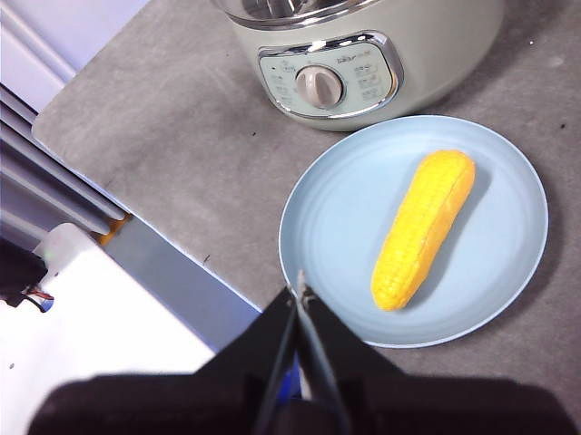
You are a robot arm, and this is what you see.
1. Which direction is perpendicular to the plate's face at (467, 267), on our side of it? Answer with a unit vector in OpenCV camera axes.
[-0.40, -0.49, -0.77]
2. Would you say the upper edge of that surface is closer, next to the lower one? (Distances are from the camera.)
Nope.
